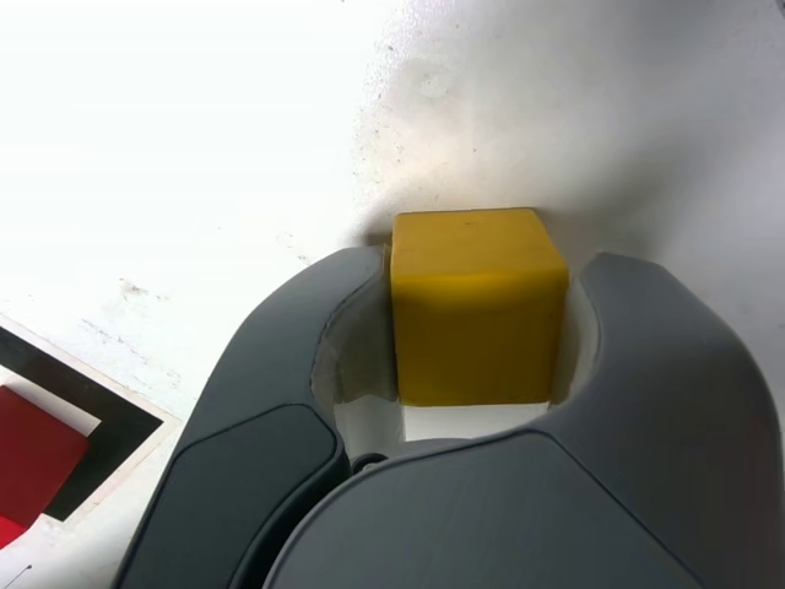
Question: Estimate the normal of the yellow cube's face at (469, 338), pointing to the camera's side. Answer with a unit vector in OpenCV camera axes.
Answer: [-0.06, 0.47, -0.88]

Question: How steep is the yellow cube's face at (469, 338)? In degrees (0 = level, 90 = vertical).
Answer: 4 deg.

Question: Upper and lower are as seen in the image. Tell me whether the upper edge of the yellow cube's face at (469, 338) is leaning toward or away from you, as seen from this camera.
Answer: Toward me.

